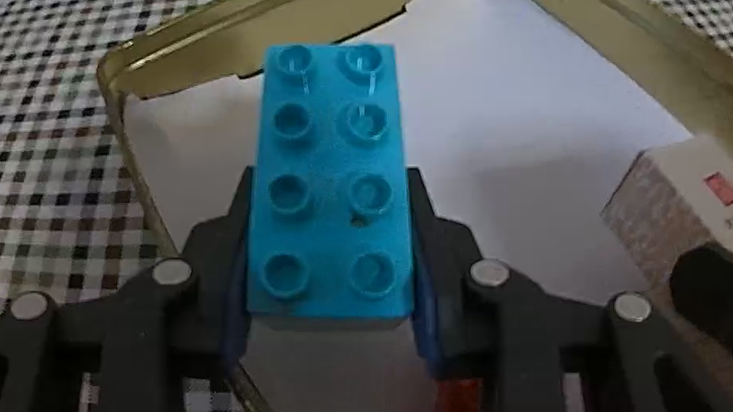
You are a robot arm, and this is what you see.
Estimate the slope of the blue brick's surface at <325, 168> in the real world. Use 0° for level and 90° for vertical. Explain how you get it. Normal (right, down, forward): x=0.14, y=-0.27, z=-0.95
Up: x=0.01, y=-0.47, z=-0.88
Result: 14 degrees.
